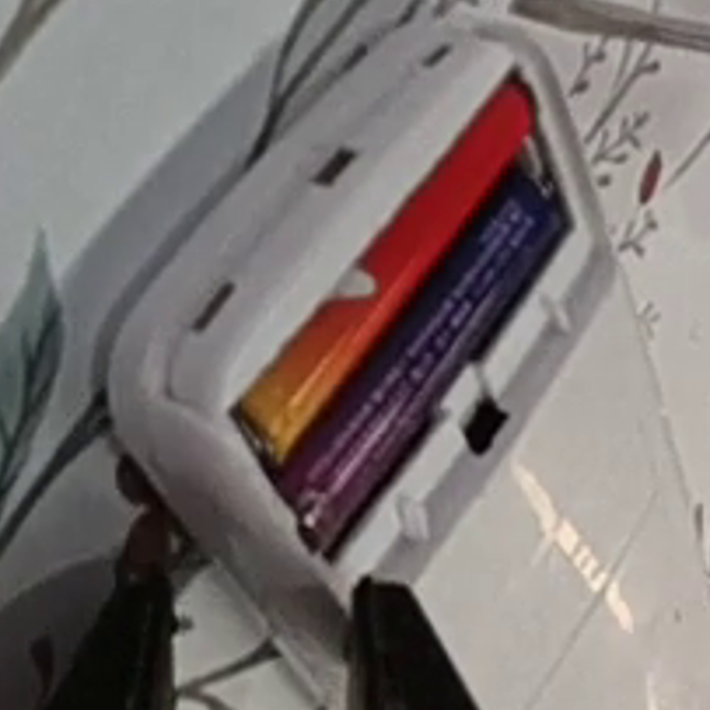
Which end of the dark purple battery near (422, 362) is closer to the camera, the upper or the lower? the lower end
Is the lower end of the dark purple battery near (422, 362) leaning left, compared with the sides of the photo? yep
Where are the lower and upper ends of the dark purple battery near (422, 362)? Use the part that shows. (292, 535) and (546, 185)
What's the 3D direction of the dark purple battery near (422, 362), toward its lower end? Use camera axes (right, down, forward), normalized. x=-0.55, y=0.73, z=-0.40
